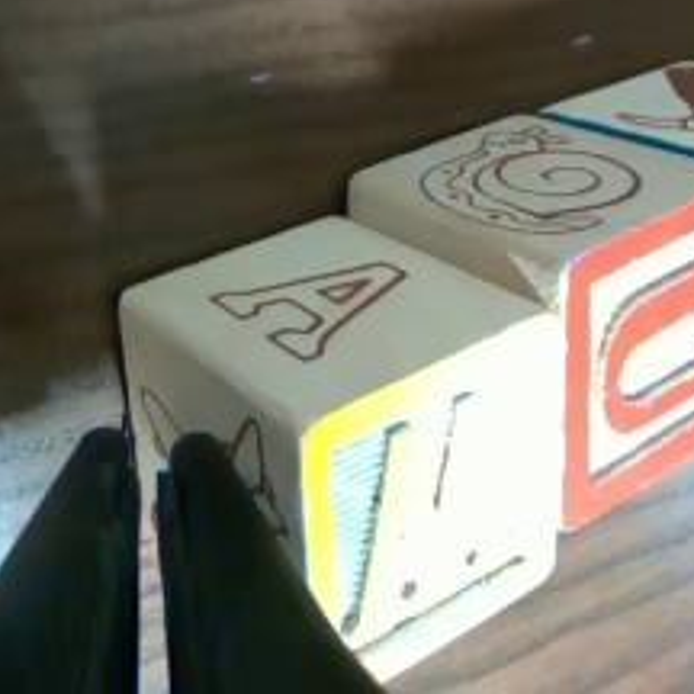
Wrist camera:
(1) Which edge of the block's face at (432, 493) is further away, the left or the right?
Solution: The right edge.
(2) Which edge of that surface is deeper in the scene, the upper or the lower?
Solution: The lower edge.
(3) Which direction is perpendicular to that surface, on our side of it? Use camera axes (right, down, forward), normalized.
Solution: [0.60, 0.35, -0.72]
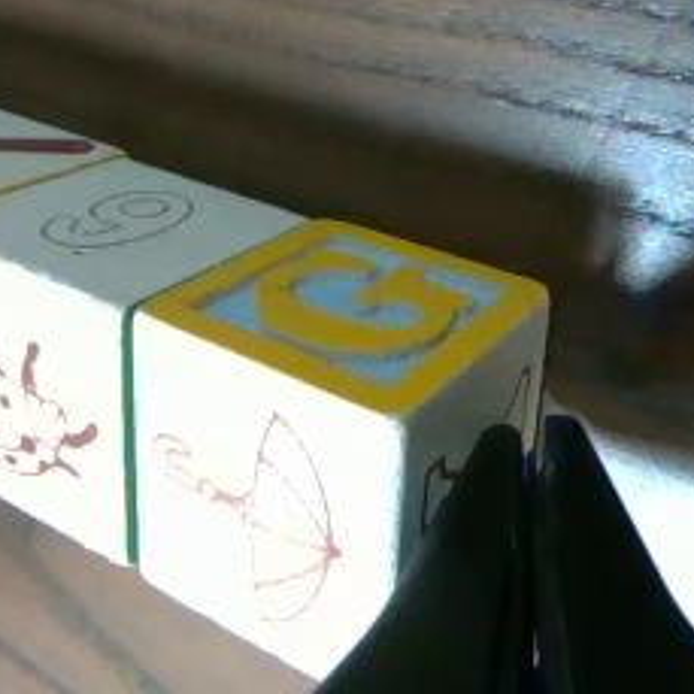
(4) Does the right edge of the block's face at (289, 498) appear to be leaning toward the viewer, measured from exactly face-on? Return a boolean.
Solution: True
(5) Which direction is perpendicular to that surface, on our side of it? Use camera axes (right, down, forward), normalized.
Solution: [-0.59, 0.35, -0.73]
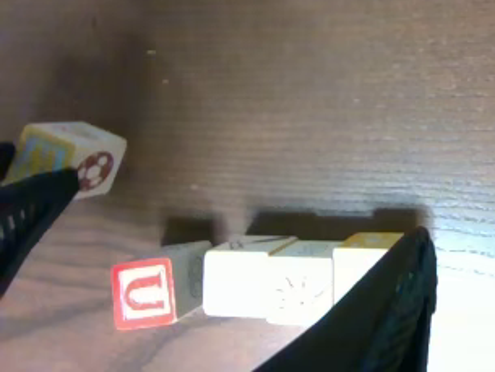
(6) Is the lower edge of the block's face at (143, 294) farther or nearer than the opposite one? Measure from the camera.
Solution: Farther.
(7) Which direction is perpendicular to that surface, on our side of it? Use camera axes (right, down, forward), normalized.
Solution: [-0.44, 0.16, -0.88]
